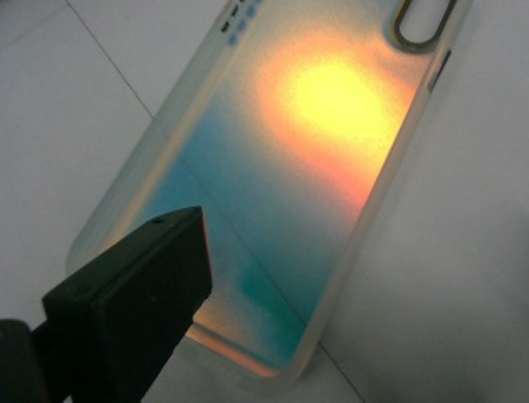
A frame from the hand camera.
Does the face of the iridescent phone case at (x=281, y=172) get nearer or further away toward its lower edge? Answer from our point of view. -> nearer
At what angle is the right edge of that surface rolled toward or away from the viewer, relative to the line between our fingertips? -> toward by 4 deg
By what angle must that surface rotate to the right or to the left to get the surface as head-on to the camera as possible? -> turn it right by 15 deg
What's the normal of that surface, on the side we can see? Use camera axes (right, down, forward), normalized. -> (-0.29, -0.23, -0.93)
